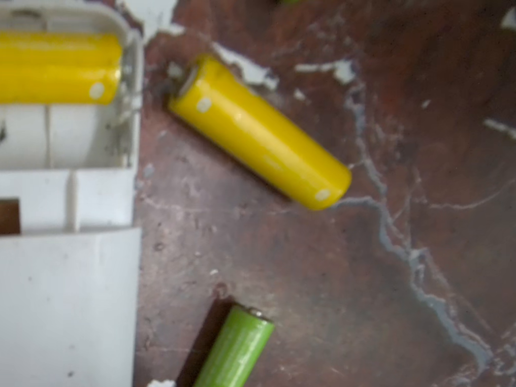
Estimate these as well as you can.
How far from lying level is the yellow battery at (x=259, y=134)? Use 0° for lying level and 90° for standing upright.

1°

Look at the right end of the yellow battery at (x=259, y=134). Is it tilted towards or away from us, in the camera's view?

away

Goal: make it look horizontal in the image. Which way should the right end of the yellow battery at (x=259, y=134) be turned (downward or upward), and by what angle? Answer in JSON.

{"turn": "up", "degrees": 39}

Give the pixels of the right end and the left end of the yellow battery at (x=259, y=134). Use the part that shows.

(x=338, y=199) and (x=185, y=74)

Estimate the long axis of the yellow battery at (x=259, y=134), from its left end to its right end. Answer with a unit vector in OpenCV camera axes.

(0.63, 0.51, 0.59)

